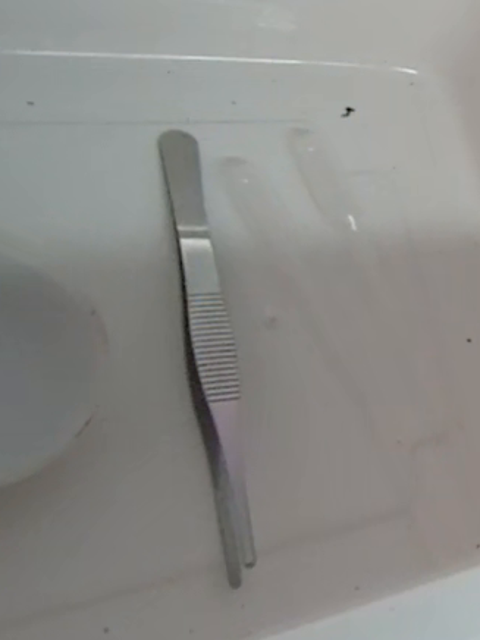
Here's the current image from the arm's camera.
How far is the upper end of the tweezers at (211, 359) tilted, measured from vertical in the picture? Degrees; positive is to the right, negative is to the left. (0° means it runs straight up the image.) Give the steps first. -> Ends: upper (179, 129); lower (243, 585)
Result: -8
